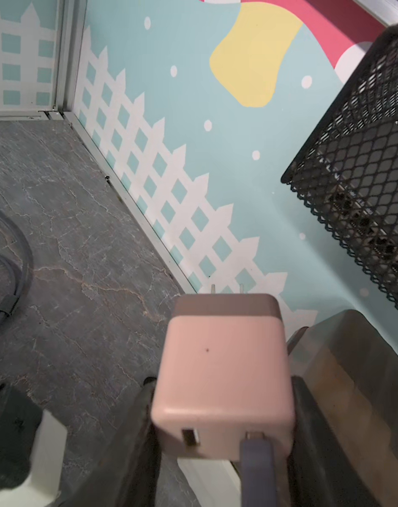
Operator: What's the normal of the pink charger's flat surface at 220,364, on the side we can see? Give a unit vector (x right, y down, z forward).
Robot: (-0.11, -0.76, -0.64)
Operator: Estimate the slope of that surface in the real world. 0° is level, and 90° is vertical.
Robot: 33 degrees.
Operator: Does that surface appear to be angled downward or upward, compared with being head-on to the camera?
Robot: Up.
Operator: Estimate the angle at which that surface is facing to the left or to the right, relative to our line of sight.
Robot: 4 degrees left.
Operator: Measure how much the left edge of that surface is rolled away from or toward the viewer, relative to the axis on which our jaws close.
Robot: 4 degrees away.
